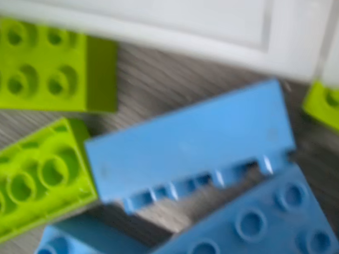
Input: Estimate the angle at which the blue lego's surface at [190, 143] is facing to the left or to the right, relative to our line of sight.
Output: 20 degrees left
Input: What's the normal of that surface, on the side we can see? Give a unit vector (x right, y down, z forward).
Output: [-0.40, -0.02, -0.91]
